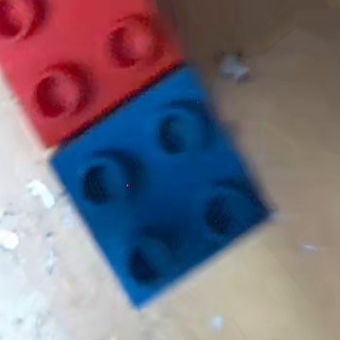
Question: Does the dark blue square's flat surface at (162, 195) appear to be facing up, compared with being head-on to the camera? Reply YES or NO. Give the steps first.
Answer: Normal (right, down, forward): [0.08, 0.30, -0.95]
Result: NO

